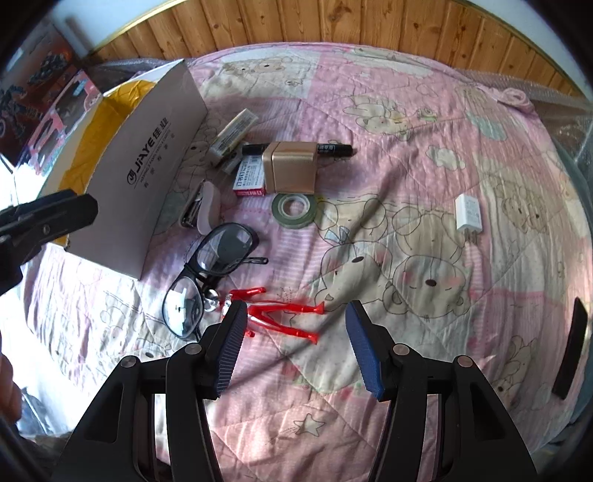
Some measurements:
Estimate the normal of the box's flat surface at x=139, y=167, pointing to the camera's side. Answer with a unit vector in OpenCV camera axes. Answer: (0.99, 0.10, -0.13)
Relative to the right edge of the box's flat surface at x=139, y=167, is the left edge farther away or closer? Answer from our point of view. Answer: Closer.
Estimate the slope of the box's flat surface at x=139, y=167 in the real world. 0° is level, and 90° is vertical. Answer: 90°.
